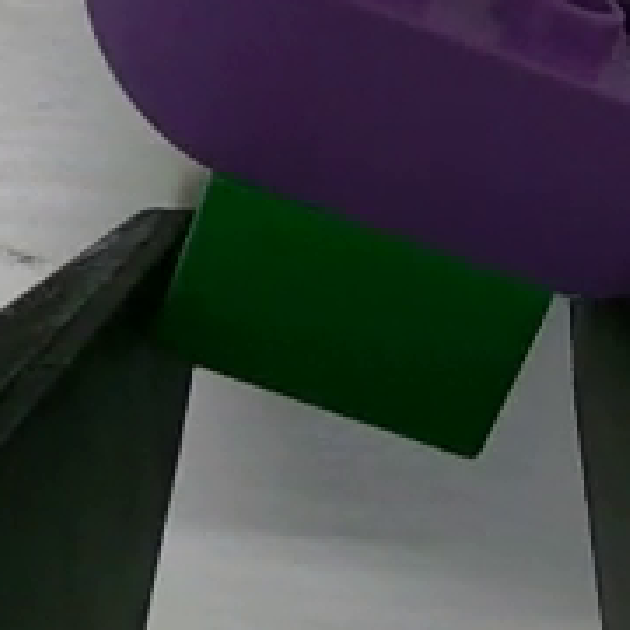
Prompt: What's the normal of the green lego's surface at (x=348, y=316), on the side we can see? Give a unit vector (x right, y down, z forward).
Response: [-0.15, 0.53, -0.84]

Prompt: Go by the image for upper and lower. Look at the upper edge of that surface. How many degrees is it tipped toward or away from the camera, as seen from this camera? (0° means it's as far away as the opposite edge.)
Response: 32 deg toward the camera

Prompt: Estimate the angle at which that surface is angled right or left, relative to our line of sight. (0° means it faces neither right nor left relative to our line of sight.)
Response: 9 deg left

